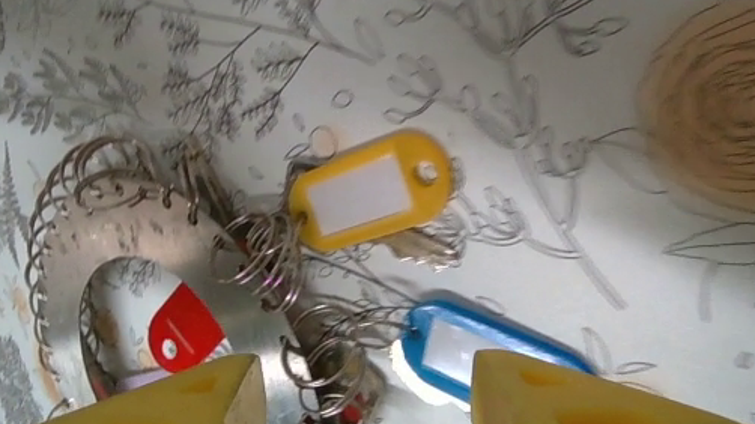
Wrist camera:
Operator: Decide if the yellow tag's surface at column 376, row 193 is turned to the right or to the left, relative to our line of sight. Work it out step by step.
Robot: Normal (right, down, forward): [-0.52, 0.22, -0.82]
Result: to the left
